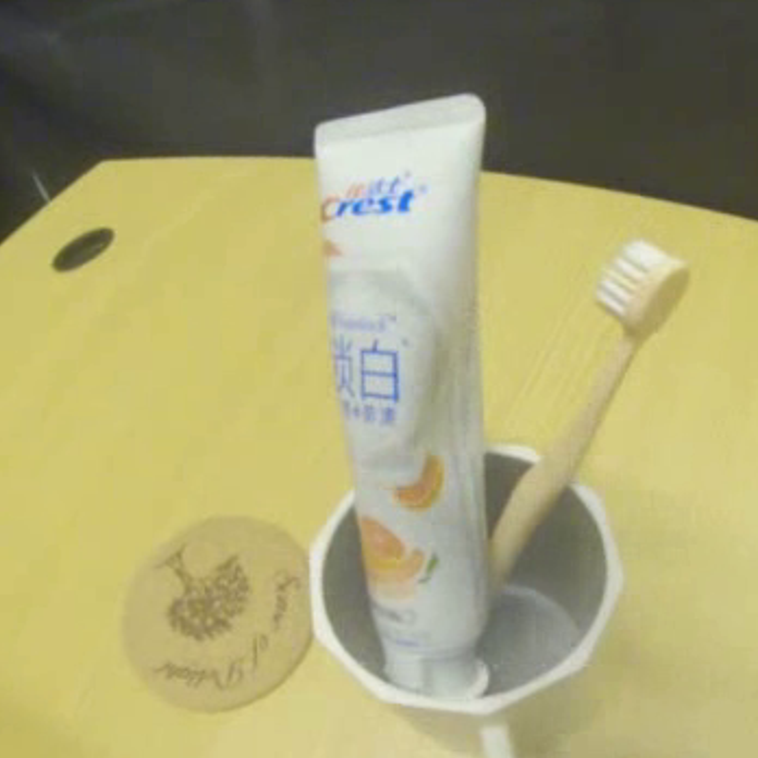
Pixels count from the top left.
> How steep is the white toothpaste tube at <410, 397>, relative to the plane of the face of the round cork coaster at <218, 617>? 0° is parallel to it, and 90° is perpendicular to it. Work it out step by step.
Ends: upper <387, 97>; lower <447, 697>
Axis, lower to upper (right, down, forward): x=-0.10, y=-0.98, z=-0.17
Other normal: x=-0.23, y=-0.66, z=-0.71
Result: 52°
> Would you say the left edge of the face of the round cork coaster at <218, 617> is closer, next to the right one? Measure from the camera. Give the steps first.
Normal (right, down, forward): x=-0.23, y=-0.66, z=-0.71
Result: no
